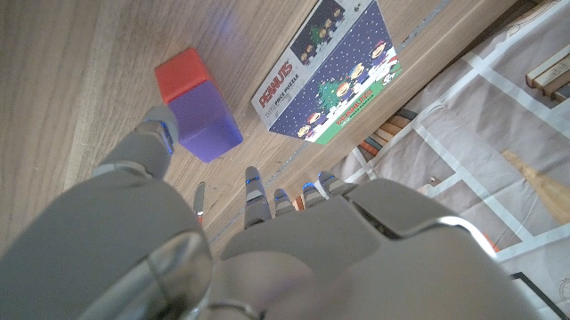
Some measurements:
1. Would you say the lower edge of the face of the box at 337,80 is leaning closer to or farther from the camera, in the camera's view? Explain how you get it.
Normal (right, down, forward): (0.46, 0.79, -0.41)
Result: Farther
